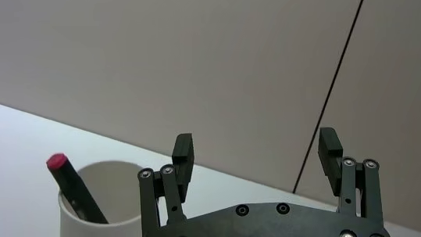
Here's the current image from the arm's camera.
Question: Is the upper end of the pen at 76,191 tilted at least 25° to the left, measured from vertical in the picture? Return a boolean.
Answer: True

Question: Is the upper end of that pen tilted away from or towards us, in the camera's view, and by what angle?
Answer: Towards by 29°.

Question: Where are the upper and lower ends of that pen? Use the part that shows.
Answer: 52,155 and 101,228

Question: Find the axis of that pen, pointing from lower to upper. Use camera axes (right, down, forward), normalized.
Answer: [-0.35, -0.80, -0.49]

